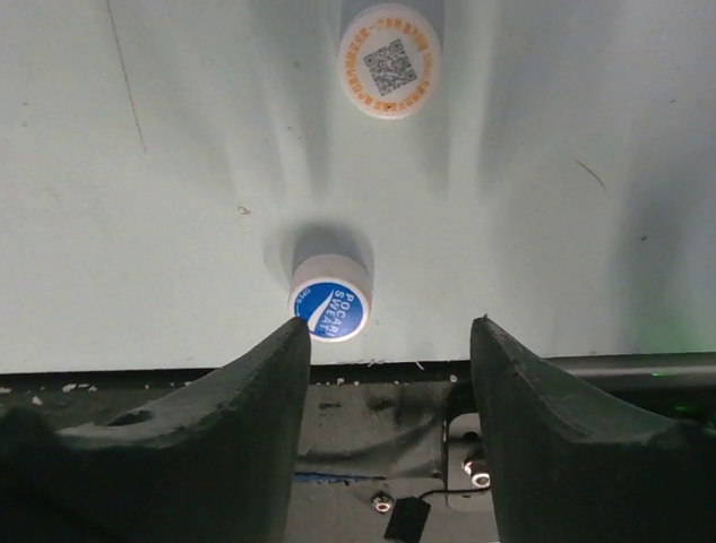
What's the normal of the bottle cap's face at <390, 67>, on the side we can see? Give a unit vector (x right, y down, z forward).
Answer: (-0.10, 0.45, -0.89)
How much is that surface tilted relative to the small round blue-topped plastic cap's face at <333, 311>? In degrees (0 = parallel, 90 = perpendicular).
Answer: 3 degrees.
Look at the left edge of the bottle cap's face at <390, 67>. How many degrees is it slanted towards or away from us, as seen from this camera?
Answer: 2 degrees away.
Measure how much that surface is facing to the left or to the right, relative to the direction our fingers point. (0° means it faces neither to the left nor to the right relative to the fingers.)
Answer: 2 degrees left.
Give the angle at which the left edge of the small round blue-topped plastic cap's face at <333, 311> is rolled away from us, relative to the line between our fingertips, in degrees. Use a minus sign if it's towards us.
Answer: 0
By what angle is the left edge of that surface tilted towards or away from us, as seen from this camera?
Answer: 8 degrees away.
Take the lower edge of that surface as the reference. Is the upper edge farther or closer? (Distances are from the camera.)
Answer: Closer.
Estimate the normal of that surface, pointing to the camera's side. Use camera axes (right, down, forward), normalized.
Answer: (-0.07, 0.40, -0.91)
